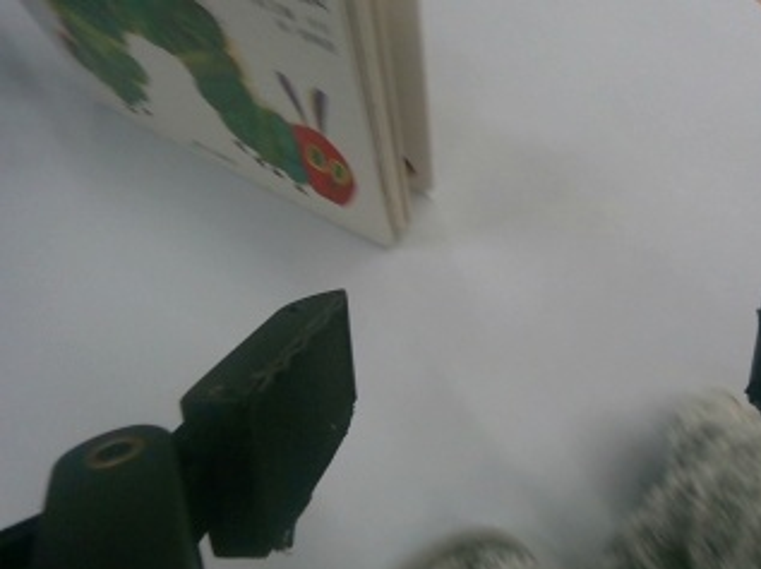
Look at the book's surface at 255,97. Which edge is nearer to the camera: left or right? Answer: Right.
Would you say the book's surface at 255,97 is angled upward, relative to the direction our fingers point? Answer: No.
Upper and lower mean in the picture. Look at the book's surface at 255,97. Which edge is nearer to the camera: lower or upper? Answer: Upper.
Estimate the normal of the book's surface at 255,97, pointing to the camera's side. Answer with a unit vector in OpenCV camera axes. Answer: [-0.57, 0.73, -0.39]
